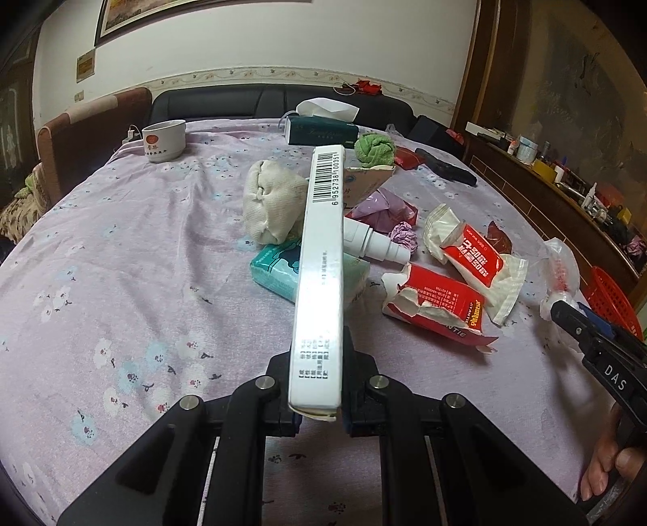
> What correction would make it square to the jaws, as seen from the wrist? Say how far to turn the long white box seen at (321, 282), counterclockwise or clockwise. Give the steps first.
Ends: upper (329, 144); lower (312, 419)
Axis, lower to upper (right, down, forward): x=0.05, y=-0.89, z=0.46
Fingers: x=-0.02, y=-0.24, z=0.97
Result: Turn it counterclockwise by 4 degrees
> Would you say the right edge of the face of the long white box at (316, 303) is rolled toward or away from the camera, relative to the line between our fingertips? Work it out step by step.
Normal (right, down, forward): x=-0.20, y=-0.46, z=-0.86
Line between the fingertips: x=1.00, y=0.01, z=0.02
Result: Toward the camera
